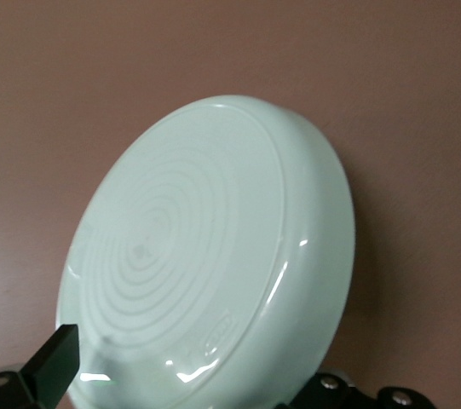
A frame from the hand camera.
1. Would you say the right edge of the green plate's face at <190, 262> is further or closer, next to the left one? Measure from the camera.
Closer
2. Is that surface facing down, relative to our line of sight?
No
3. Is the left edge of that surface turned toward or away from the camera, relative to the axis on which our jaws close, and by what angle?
Away from the camera by 40°
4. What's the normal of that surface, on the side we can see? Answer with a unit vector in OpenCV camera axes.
(-0.59, -0.39, -0.71)
